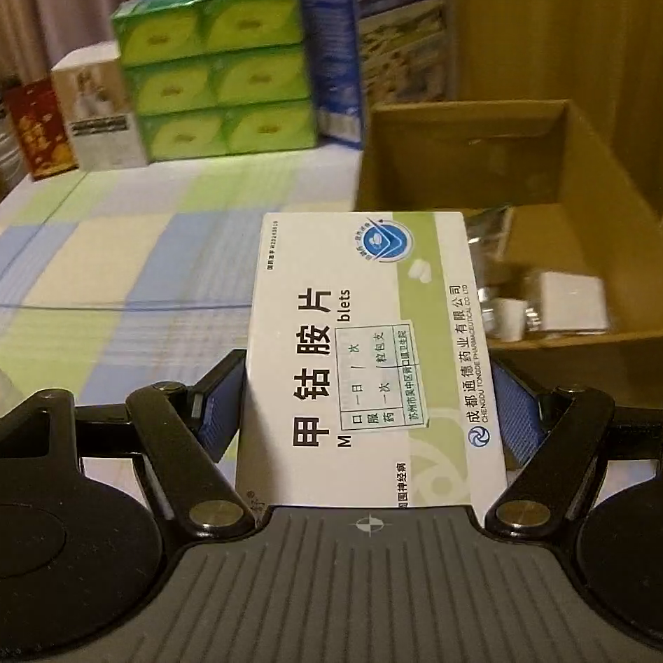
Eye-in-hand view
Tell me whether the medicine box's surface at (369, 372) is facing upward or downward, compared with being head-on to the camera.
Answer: up
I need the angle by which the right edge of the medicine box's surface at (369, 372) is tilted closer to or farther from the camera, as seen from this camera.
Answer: 1° closer
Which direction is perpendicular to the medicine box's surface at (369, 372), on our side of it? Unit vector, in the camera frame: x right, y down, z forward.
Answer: x=-0.07, y=-0.46, z=-0.88
